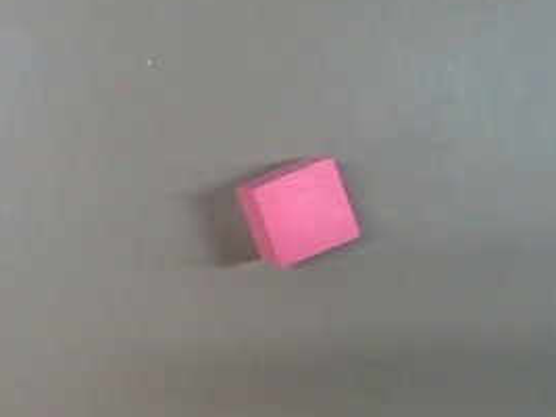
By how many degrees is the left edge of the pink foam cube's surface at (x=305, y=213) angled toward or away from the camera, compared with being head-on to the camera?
15 degrees toward
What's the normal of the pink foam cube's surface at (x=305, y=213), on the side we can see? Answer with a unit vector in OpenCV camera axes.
x=0.23, y=0.04, z=-0.97
